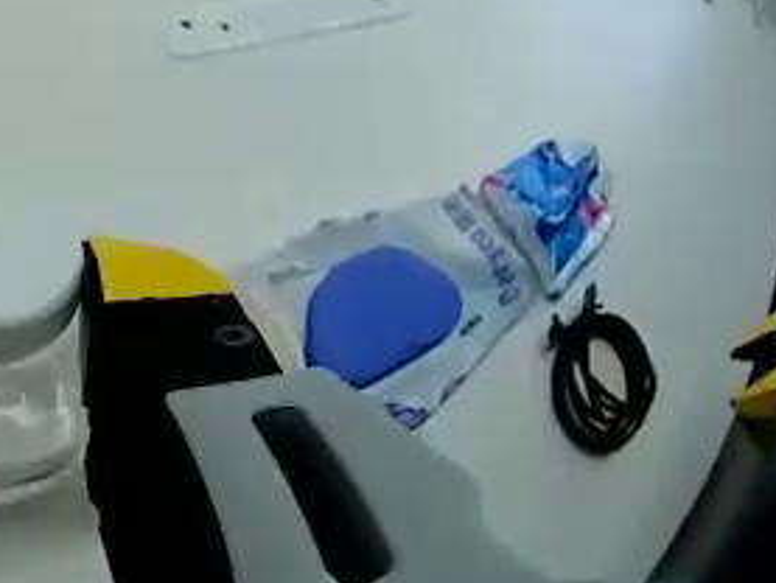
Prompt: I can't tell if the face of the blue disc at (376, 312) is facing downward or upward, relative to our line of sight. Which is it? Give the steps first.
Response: Normal (right, down, forward): x=0.50, y=-0.47, z=-0.73
Result: up

